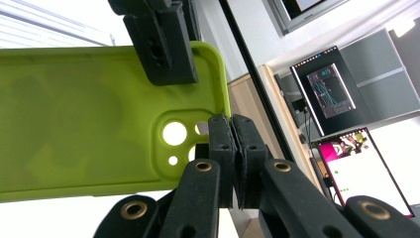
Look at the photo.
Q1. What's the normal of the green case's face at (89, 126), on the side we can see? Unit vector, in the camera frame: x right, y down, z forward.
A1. (0.08, -0.13, -0.99)

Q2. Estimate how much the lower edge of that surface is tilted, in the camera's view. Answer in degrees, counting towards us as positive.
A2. 6

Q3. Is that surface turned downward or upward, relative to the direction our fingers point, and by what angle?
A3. 25 degrees upward.

